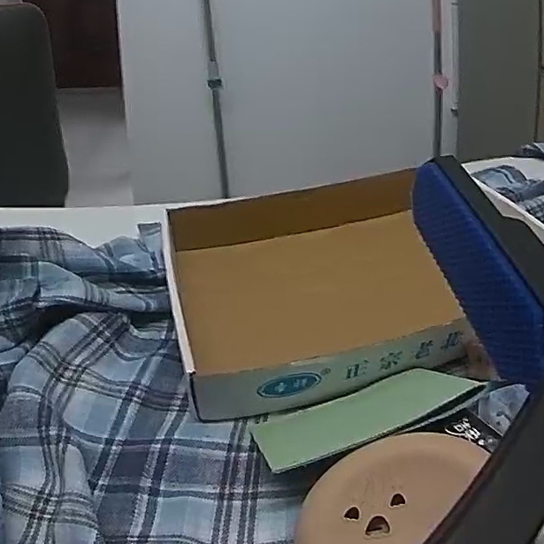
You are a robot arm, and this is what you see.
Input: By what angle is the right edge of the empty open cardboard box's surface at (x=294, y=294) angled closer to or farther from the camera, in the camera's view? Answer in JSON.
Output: {"direction": "none", "degrees": 0}
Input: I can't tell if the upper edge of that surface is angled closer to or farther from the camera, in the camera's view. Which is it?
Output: Farther.
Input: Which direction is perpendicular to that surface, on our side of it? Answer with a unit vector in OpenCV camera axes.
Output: [-0.02, -0.82, -0.58]
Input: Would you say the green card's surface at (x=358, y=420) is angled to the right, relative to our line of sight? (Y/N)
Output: N
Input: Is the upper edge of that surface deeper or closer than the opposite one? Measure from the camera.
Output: Deeper.
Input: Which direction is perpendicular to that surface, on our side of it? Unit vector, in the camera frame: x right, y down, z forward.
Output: [-0.22, -0.94, -0.25]
